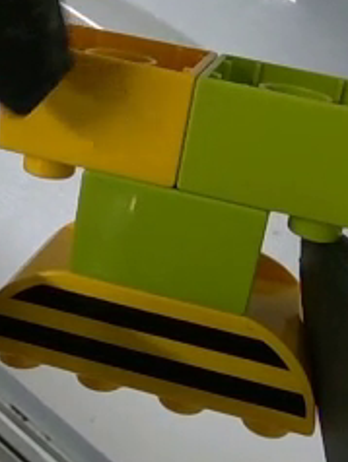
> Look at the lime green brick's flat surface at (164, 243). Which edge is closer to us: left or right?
The right edge.
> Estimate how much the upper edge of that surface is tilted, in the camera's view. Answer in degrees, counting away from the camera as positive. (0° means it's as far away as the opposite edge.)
-20
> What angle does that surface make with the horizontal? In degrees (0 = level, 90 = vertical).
15 degrees.
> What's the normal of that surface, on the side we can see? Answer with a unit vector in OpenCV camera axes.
x=-0.19, y=0.33, z=-0.93
